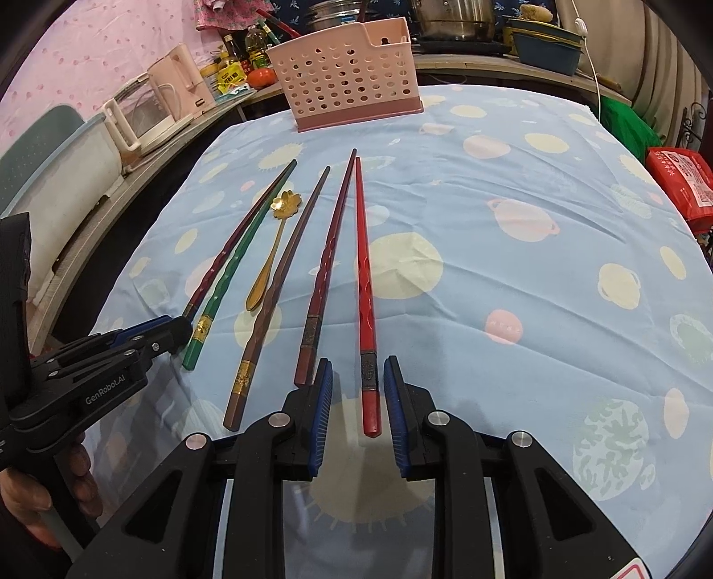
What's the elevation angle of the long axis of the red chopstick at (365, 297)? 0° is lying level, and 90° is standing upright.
0°
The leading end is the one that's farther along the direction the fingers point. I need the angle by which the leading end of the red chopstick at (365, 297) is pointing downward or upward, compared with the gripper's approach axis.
upward by 40°
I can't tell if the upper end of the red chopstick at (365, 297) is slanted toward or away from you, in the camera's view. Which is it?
away from me
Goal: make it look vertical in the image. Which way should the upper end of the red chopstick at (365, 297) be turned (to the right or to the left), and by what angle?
turn it to the right by 3°
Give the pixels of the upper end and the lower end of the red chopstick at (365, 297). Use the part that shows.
(357, 156) and (372, 437)
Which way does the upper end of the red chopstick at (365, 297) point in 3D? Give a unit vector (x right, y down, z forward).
x=-0.02, y=-0.80, z=0.60
